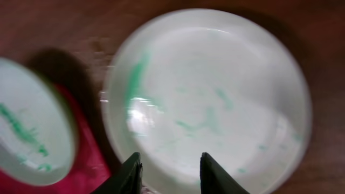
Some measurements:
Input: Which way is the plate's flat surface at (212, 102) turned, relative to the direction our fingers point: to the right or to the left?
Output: to the left
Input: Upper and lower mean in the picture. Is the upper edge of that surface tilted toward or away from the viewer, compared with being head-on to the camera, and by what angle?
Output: toward the viewer by 12 degrees
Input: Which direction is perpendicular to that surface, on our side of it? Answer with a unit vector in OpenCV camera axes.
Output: (-0.29, 0.18, -0.94)
